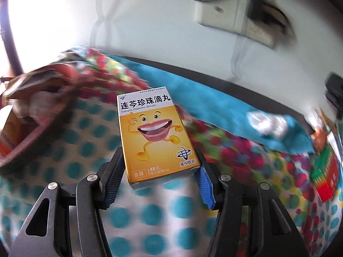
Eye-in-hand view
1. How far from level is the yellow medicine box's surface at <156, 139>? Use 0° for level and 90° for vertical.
9°
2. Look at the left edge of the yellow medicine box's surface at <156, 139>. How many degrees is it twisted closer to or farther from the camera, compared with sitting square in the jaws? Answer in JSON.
{"direction": "farther", "degrees": 2}
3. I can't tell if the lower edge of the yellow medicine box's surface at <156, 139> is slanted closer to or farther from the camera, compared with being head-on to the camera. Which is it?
Closer
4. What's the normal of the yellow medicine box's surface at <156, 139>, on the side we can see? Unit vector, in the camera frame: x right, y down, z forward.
x=0.06, y=-0.52, z=-0.85
